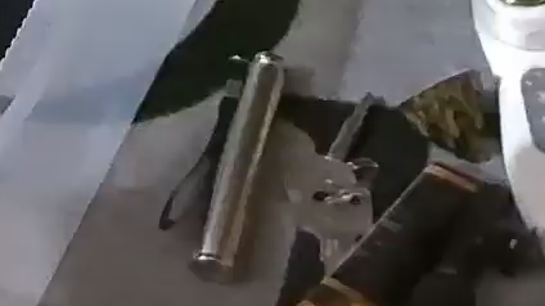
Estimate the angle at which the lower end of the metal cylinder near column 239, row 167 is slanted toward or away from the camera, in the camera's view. 35 degrees toward
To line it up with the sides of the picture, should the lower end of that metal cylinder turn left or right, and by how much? Turn it 15 degrees right
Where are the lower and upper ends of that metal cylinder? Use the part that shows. column 209, row 280 and column 270, row 52
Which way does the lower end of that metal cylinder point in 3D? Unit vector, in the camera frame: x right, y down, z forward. x=-0.19, y=0.80, z=-0.58
